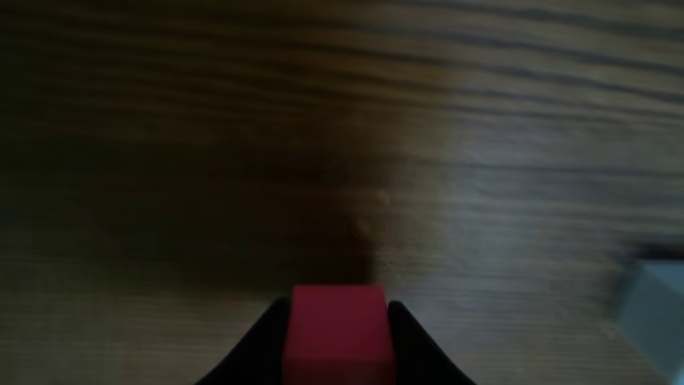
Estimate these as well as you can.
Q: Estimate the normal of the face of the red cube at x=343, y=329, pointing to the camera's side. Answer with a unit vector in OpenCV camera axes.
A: x=0.01, y=-0.90, z=-0.44
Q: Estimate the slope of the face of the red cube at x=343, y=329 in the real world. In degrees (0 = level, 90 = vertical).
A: 87°
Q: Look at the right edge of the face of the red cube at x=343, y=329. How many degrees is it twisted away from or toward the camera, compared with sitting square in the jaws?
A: 1° away
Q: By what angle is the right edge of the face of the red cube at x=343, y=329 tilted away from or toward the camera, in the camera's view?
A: 1° away
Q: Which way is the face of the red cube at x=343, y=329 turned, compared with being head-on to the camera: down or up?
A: up
